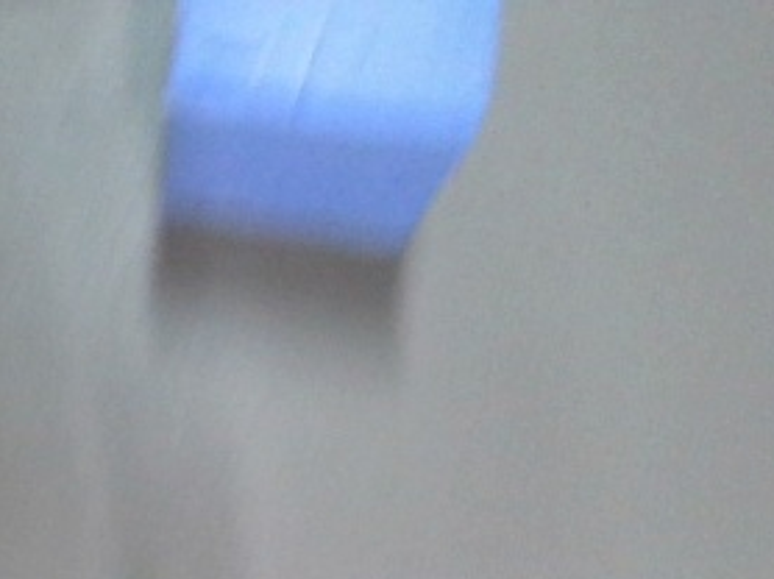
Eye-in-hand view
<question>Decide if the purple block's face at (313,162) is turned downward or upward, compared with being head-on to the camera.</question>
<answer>down</answer>
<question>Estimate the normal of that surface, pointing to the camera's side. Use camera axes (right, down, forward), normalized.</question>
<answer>(-0.11, 0.94, -0.33)</answer>
